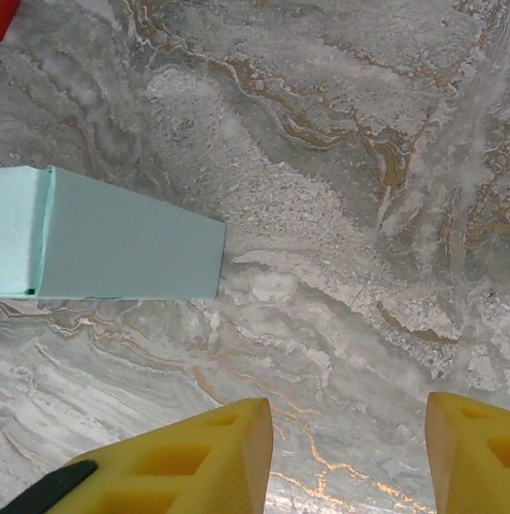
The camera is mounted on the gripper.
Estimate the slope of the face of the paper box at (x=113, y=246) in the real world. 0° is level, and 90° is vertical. 87°
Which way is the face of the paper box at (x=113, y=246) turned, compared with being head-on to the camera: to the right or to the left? right
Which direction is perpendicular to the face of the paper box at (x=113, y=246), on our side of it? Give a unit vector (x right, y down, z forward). x=0.87, y=0.04, z=-0.49
